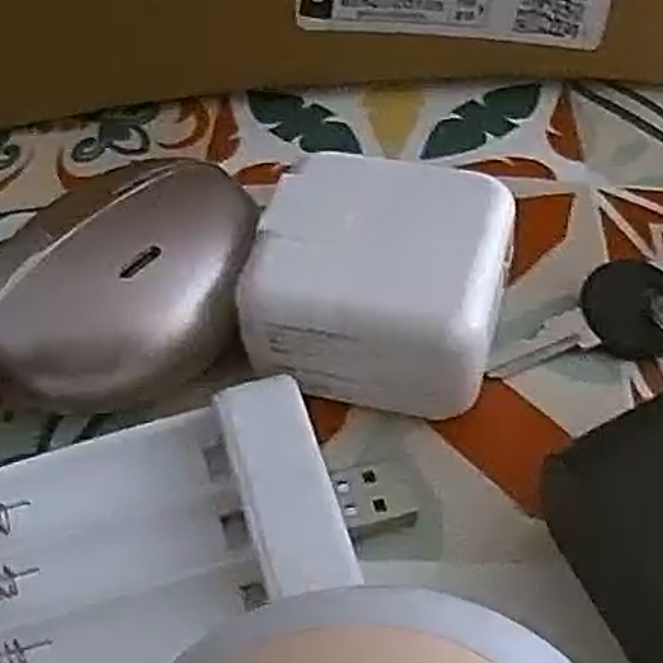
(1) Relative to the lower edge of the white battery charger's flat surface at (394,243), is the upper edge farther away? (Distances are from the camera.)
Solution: Yep.
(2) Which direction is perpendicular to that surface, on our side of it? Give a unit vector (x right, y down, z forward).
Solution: [-0.07, -0.61, -0.79]
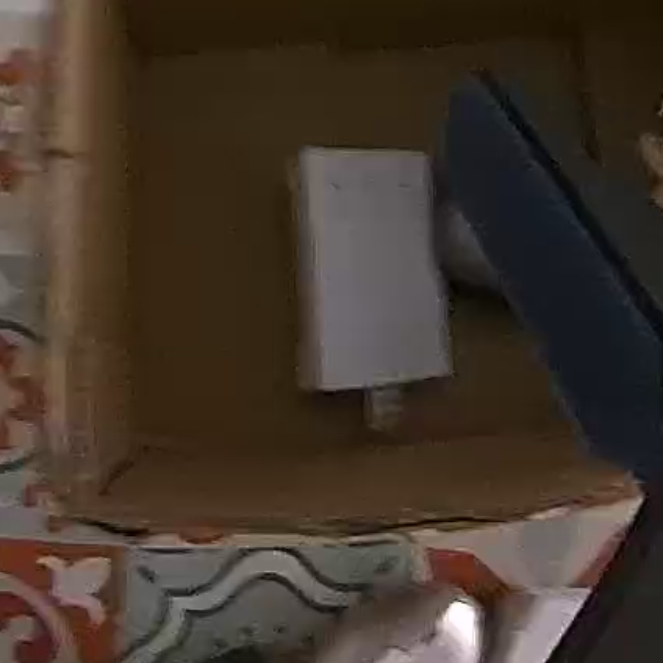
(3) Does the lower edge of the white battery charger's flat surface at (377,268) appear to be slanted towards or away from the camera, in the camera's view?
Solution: Towards the camera.
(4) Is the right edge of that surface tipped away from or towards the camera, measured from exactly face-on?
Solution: Away from the camera.
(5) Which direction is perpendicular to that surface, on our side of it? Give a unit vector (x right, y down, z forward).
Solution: [0.36, -0.08, -0.93]
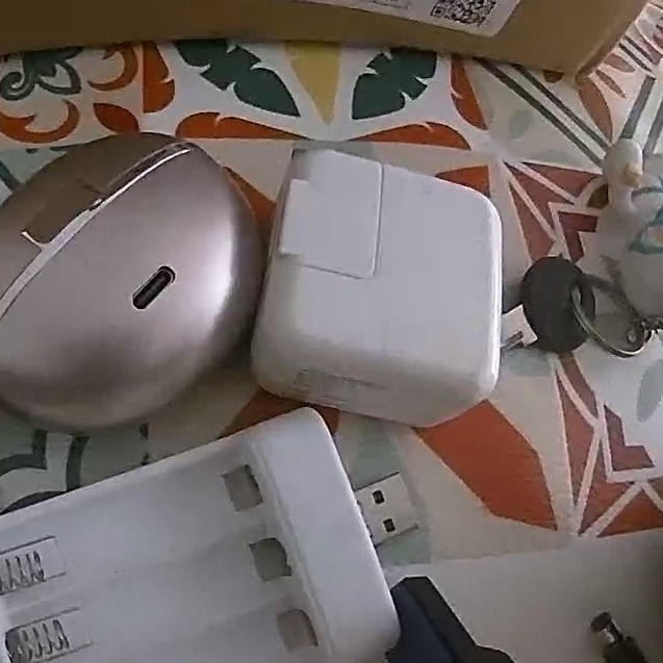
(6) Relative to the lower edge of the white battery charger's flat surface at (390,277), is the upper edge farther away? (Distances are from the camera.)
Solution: Yep.
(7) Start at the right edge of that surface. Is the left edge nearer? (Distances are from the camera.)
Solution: Yep.
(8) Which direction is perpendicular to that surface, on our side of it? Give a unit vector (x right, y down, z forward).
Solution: [0.25, -0.31, -0.92]
